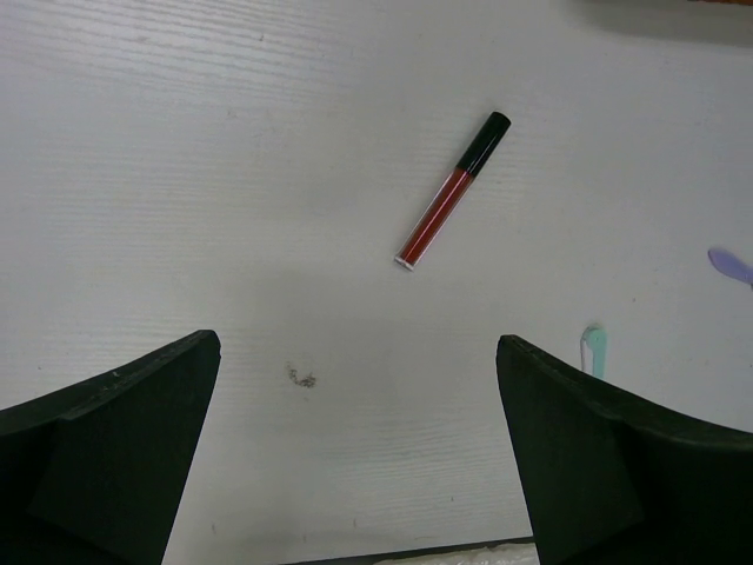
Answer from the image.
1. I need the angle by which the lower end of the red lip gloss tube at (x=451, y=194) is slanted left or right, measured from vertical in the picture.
34 degrees left
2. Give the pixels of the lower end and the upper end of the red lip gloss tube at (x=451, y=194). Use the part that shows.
(x=402, y=266) and (x=504, y=115)
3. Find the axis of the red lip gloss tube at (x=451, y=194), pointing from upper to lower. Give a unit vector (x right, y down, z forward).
x=-0.55, y=0.82, z=0.12
